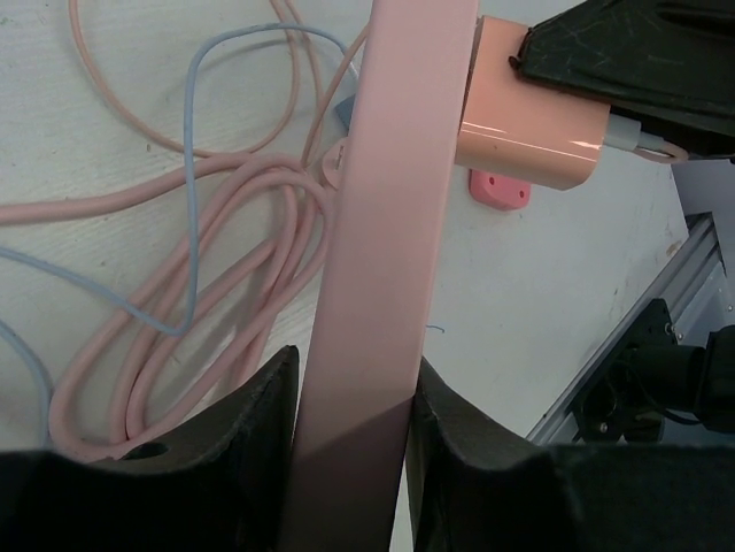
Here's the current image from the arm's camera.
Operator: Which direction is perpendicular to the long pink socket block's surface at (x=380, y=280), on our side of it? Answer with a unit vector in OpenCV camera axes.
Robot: (0.05, -0.06, -1.00)
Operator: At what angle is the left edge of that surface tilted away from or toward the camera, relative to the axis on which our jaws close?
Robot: 3° toward the camera.
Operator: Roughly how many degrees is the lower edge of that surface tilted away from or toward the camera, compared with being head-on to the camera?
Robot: 3° toward the camera.
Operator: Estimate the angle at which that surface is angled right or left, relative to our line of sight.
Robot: 5° right.
